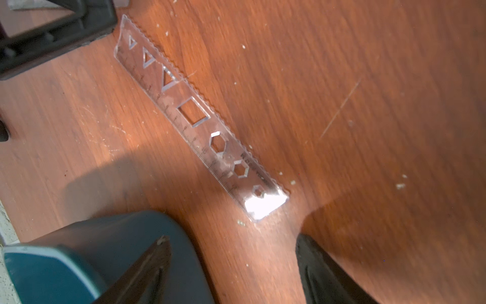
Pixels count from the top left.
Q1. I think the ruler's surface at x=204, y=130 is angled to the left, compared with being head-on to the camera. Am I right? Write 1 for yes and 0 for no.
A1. 1

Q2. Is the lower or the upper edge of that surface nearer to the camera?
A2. the upper edge

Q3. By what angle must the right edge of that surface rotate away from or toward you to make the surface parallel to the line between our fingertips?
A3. turn it 24° away from me

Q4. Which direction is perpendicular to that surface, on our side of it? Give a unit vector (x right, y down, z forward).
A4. (-0.37, 0.22, -0.90)

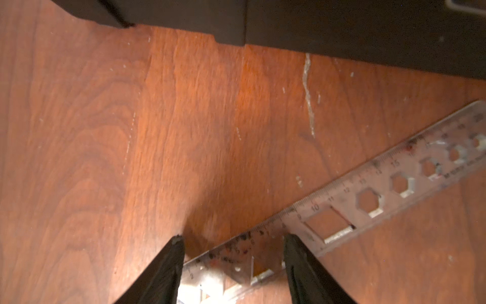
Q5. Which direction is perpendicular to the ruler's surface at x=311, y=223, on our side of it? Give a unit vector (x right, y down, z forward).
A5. (0.01, -0.01, -1.00)

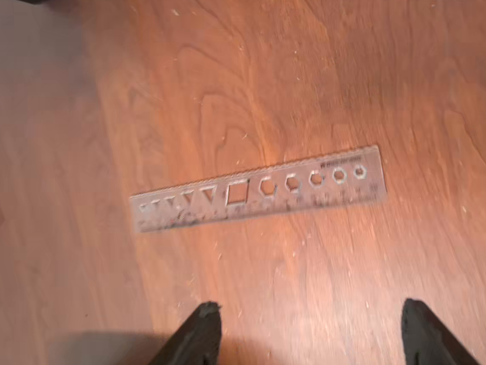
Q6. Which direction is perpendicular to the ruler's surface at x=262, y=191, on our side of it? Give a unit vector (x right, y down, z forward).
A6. (-0.54, 0.15, -0.83)

